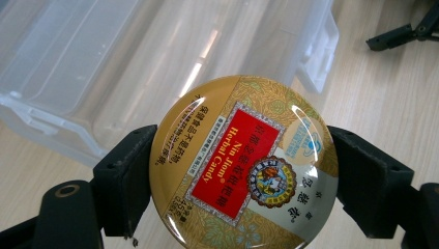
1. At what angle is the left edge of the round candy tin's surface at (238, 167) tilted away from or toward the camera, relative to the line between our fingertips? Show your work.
Normal (right, down, forward): (0.00, -0.14, -0.99)
Line between the fingertips: (1.00, 0.00, 0.00)
Result: 0°
